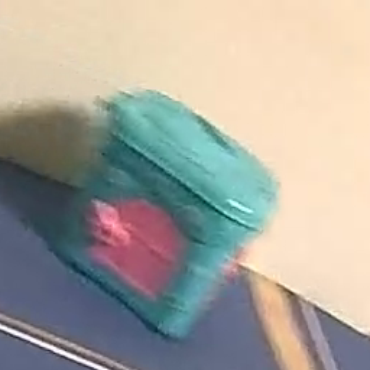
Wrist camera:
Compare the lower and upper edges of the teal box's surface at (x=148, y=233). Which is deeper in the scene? lower
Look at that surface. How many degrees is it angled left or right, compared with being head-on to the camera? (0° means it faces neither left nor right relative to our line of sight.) 20° left
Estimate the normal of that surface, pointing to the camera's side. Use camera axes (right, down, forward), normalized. (-0.28, 0.29, -0.92)
